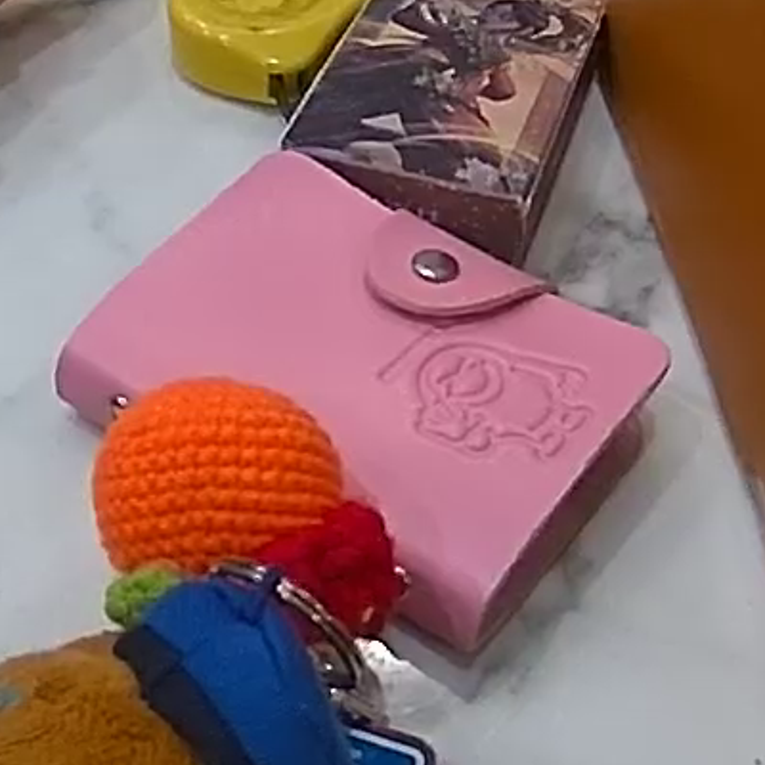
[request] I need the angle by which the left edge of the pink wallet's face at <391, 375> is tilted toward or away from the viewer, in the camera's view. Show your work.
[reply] Normal (right, down, forward): [-0.01, -0.64, -0.77]
Result: away from the viewer by 1°
